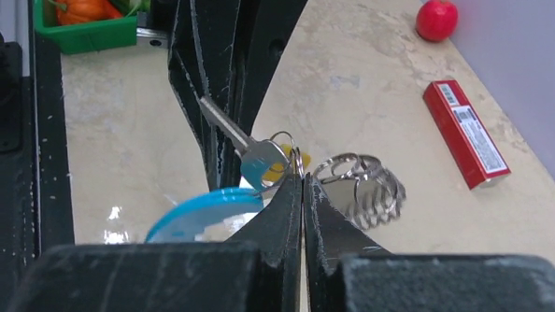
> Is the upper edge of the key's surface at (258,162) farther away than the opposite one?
no
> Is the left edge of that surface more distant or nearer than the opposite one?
more distant
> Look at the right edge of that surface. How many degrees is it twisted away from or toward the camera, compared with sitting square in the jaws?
toward by 21°
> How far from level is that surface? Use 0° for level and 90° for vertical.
47°
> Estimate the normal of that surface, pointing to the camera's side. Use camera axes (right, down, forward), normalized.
x=-0.42, y=0.14, z=-0.90
